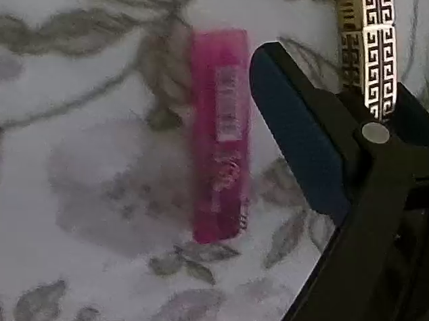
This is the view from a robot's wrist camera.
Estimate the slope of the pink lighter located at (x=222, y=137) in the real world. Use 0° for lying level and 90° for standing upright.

0 degrees

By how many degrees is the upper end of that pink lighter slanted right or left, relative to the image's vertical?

0 degrees

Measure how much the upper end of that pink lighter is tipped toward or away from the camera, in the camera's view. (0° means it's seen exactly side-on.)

18 degrees toward

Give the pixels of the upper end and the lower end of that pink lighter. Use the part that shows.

(x=218, y=30) and (x=219, y=242)

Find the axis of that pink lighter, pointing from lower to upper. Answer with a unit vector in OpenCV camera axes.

x=-0.03, y=-0.94, z=-0.34

